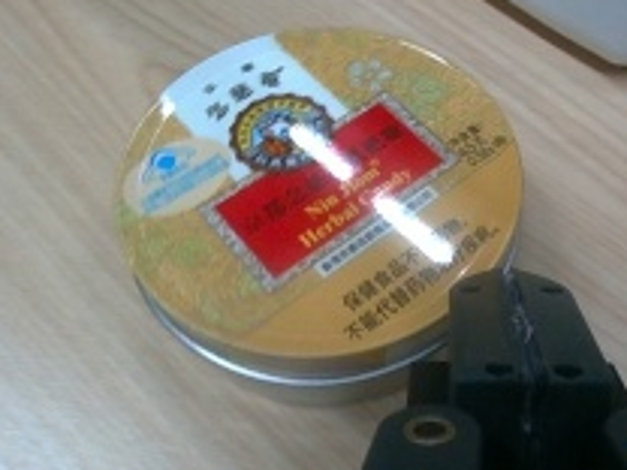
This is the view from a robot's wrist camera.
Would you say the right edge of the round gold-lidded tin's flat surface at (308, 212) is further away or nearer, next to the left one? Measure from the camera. nearer
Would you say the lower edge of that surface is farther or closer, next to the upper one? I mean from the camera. closer
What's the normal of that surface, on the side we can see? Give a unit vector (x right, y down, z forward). (-0.13, -0.48, -0.87)
